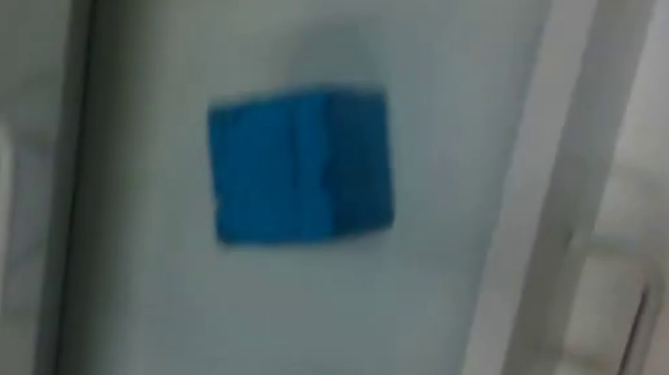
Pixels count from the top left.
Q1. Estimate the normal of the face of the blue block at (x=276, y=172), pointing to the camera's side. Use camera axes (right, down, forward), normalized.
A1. [-0.49, 0.02, -0.87]

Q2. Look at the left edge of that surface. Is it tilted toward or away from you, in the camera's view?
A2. Away from me

